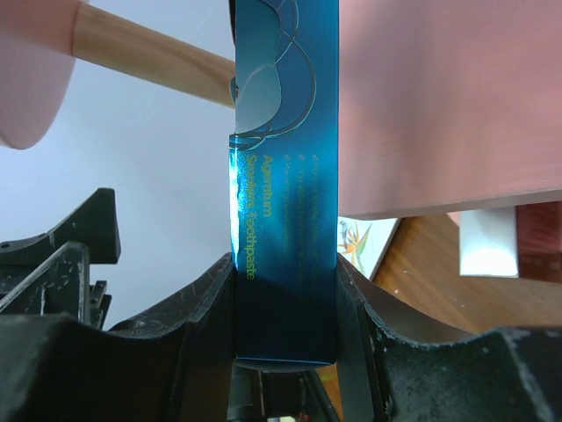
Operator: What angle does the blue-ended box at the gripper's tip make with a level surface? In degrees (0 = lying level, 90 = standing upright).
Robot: 10°.
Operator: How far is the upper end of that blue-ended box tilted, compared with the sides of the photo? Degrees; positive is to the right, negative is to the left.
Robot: -1
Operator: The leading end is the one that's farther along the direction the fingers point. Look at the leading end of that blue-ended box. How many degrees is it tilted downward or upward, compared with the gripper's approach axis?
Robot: Upward by 40°.
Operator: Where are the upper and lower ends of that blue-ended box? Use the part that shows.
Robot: 284,0 and 287,369
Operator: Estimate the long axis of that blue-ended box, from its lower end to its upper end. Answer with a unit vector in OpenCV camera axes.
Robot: (-0.01, -1.00, 0.02)
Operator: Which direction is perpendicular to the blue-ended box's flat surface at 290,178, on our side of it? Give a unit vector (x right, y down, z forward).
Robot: (-0.05, -0.02, -1.00)
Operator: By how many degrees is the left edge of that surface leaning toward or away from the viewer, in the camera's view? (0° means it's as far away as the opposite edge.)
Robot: Away from the viewer by 1°.
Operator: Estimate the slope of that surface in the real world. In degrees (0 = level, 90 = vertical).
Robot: 61°.
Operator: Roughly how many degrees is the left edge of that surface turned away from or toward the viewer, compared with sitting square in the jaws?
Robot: Away from the viewer by 1°.
